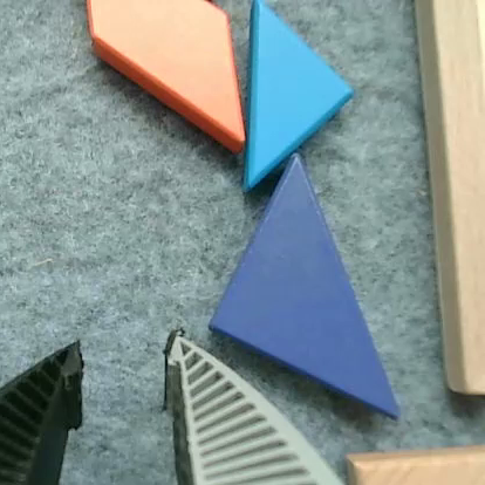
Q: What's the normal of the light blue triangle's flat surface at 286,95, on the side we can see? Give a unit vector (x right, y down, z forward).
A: [0.12, -0.15, -0.98]
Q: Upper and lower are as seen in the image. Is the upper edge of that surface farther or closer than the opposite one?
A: Farther.
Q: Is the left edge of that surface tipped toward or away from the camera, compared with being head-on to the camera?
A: Toward.
